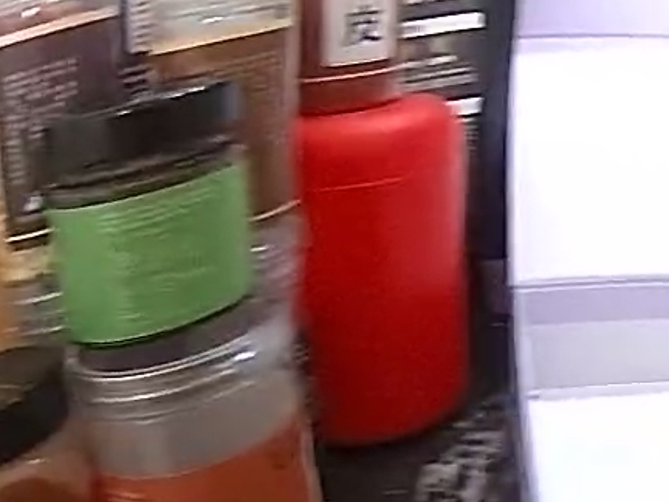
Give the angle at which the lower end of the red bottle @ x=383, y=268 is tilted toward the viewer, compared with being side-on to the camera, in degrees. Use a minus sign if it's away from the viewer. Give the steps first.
Ends: lower x=399, y=439; upper x=377, y=97
Axis, upper to lower (right, down, forward): x=0.12, y=0.96, z=0.26
Result: -17
